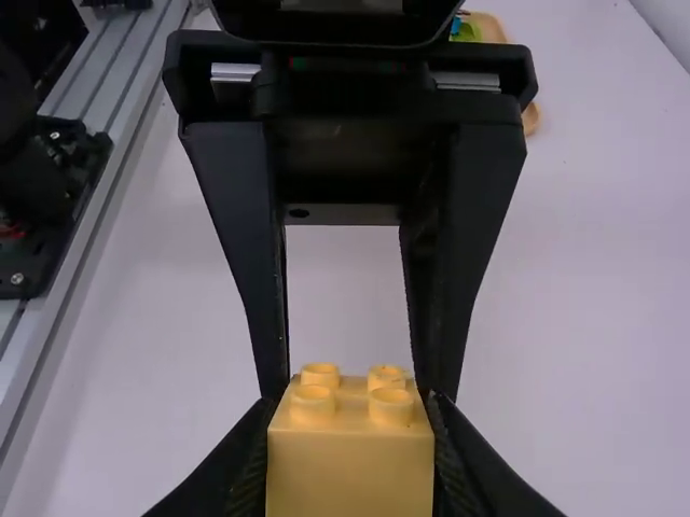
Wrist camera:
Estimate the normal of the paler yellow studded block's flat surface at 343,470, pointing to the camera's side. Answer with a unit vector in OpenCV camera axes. (-0.02, 0.07, -1.00)
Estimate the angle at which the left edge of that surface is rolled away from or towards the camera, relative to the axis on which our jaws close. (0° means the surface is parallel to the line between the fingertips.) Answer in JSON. {"direction": "away", "degrees": 1}
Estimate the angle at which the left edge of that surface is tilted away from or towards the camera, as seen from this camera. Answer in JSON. {"direction": "away", "degrees": 2}
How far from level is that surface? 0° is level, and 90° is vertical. 39°
